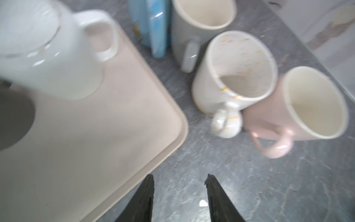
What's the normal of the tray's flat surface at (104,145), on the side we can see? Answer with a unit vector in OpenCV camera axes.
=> (0.13, -0.28, -0.95)
